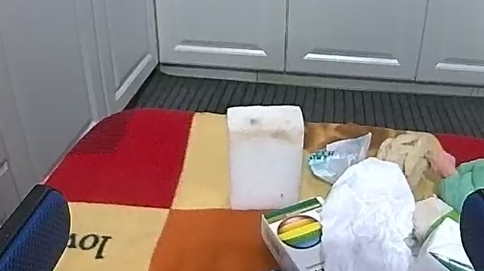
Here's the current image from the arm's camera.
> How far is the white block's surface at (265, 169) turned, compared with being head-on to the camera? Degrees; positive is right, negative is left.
3
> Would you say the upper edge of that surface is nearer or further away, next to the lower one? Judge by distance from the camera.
Nearer
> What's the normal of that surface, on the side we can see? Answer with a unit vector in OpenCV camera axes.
(-0.01, 0.61, -0.79)
